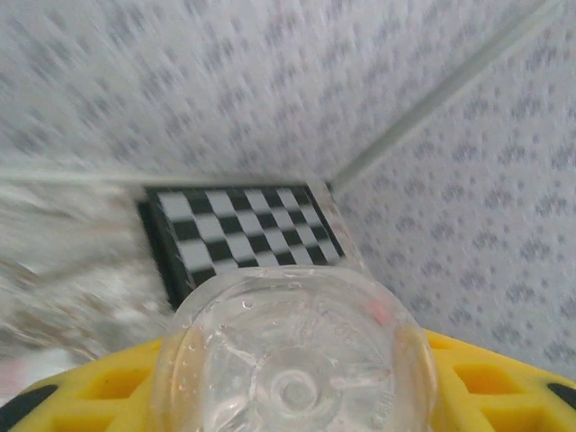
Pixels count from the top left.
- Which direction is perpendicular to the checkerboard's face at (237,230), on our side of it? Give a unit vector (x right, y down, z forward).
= x=0.59, y=-0.52, z=-0.62
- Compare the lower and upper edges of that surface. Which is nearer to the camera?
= Lower.
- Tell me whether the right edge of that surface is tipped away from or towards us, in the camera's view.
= Away.
